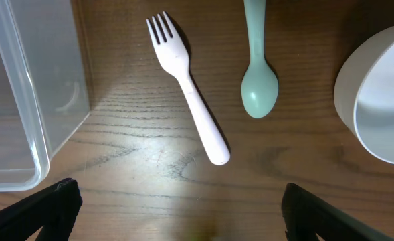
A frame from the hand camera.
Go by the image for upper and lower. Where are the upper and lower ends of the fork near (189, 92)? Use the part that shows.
(153, 15) and (224, 164)

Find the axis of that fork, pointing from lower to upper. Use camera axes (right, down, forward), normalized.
(-0.40, -0.82, -0.40)

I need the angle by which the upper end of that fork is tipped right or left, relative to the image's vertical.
Left by 25 degrees.

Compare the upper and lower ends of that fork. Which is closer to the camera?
The upper end.

